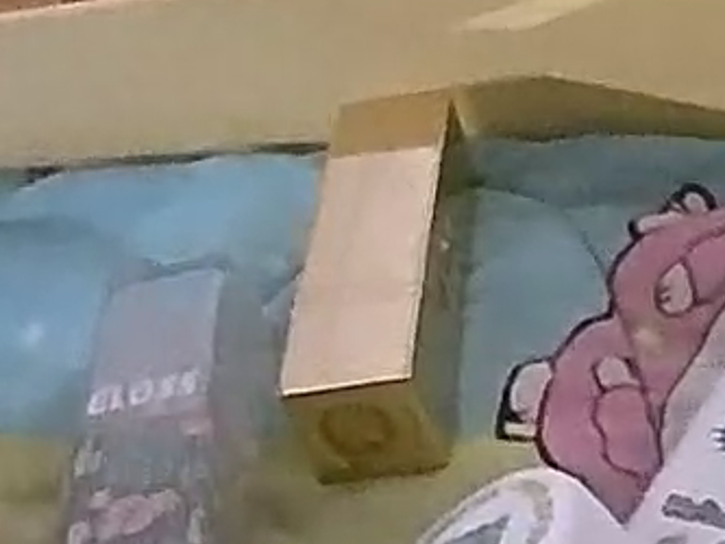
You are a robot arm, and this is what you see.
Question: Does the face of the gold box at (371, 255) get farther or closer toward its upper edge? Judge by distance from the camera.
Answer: Farther.

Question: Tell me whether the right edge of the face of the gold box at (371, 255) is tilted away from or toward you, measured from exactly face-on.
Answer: Toward.

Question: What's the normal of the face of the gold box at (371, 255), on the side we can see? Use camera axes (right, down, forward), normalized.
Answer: [-0.30, -0.72, -0.63]

